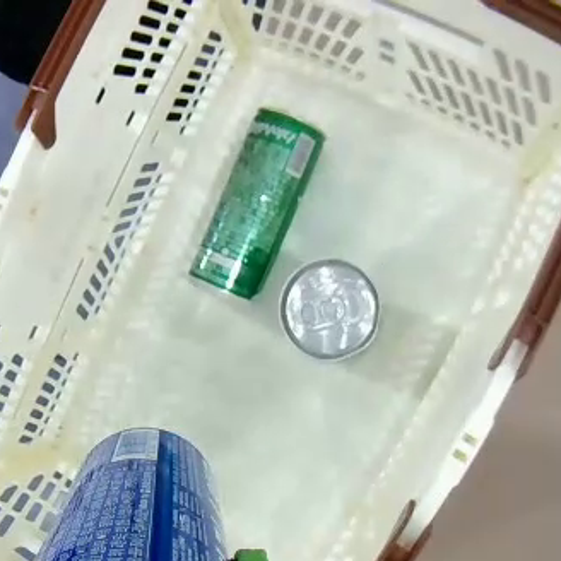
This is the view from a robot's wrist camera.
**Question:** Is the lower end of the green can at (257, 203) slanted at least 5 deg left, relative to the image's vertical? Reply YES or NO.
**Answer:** YES

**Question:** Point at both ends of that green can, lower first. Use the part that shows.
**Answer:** (223, 289) and (291, 116)

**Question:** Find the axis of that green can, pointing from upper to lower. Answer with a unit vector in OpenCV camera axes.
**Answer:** x=-0.38, y=0.92, z=-0.04

